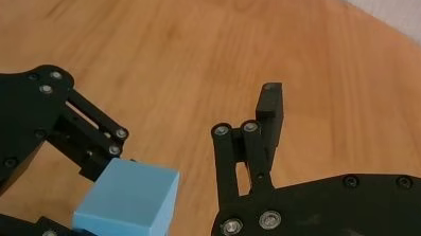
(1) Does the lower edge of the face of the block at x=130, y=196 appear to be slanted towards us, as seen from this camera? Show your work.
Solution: Normal (right, down, forward): x=0.11, y=-0.76, z=-0.64
Result: Yep
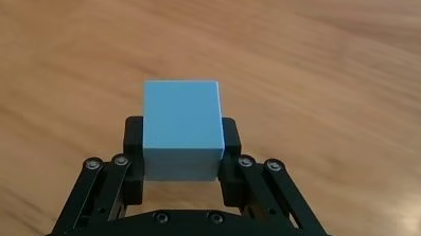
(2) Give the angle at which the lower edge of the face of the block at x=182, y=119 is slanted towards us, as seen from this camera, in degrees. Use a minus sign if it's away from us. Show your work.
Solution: Normal (right, down, forward): x=0.09, y=-0.53, z=-0.84
Result: 32
